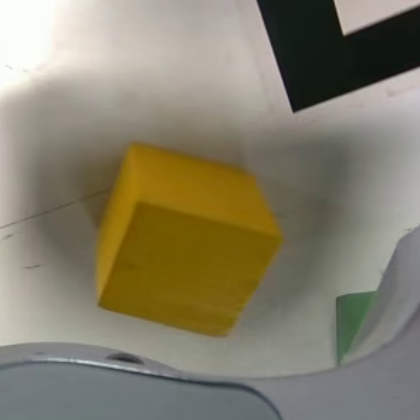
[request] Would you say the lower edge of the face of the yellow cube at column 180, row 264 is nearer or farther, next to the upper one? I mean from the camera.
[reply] farther
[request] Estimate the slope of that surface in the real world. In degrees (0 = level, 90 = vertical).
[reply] 1°
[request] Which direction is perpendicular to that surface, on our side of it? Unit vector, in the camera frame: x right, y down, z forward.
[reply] [0.16, 0.51, -0.85]
